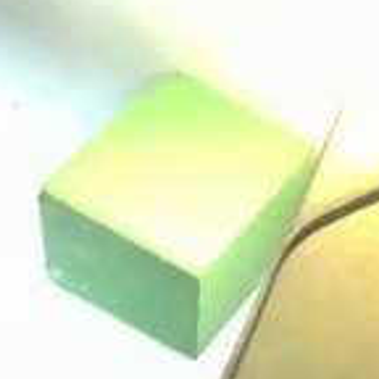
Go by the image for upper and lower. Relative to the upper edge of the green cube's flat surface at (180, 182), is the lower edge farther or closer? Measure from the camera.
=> Closer
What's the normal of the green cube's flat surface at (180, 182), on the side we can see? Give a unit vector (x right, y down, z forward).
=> x=-0.03, y=-0.52, z=-0.85
